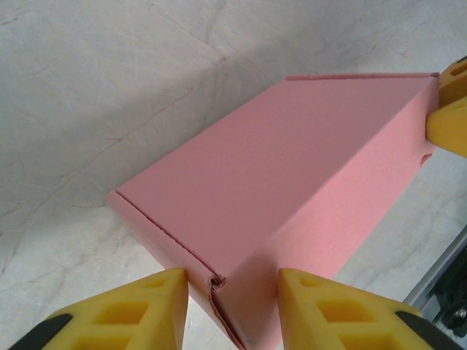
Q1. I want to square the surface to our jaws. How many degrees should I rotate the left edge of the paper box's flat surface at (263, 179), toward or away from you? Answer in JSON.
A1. {"turn": "toward", "degrees": 17}

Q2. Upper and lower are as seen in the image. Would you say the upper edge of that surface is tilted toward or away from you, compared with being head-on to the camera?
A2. Away

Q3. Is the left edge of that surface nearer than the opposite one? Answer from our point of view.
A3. No

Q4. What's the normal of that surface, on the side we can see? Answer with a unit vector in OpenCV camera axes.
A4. (-0.30, -0.80, -0.52)

